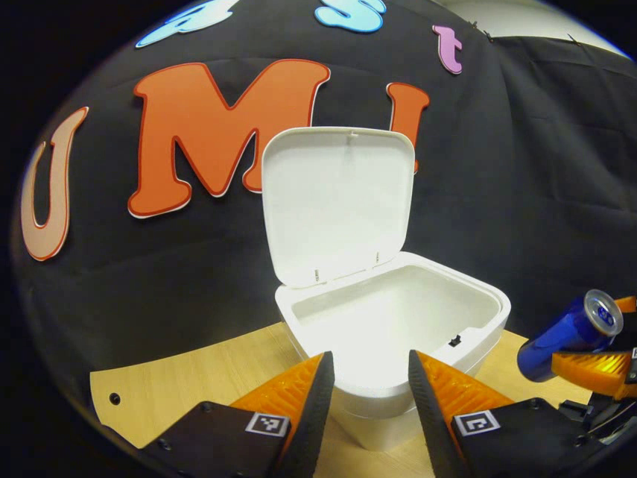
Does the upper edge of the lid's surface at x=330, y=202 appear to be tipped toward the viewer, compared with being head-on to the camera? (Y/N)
Y
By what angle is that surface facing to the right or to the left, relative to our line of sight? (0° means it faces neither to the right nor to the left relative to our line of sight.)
Right by 26°
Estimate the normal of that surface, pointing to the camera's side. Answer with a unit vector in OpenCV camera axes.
x=0.39, y=0.35, z=-0.85
